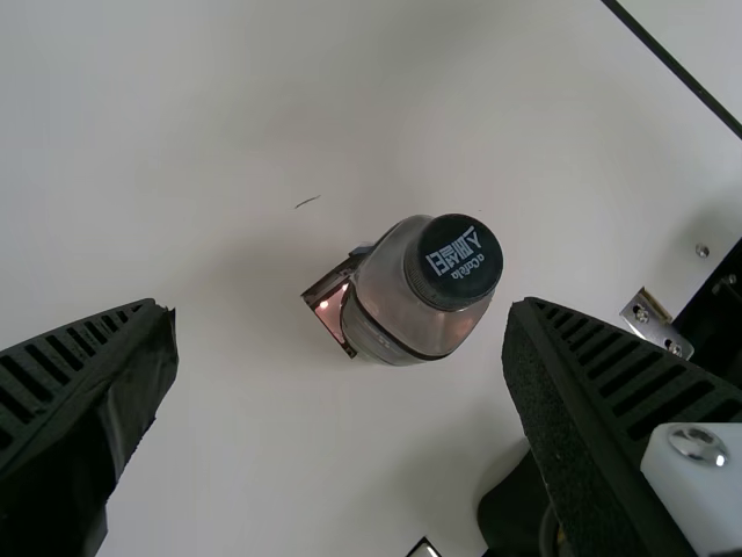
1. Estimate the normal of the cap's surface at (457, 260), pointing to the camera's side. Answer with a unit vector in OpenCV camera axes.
(0.21, -0.21, -0.96)
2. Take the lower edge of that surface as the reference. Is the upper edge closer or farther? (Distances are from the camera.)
farther
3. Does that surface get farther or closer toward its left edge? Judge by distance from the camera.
closer
